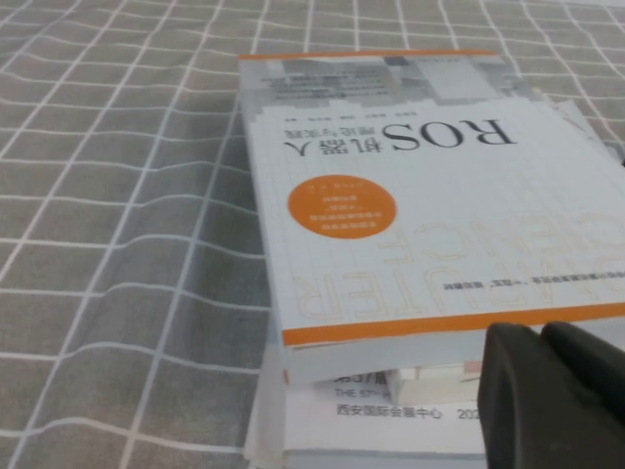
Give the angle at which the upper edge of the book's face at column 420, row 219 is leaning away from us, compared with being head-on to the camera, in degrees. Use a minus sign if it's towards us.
53
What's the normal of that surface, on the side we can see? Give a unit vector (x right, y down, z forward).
[0.04, -0.77, -0.63]
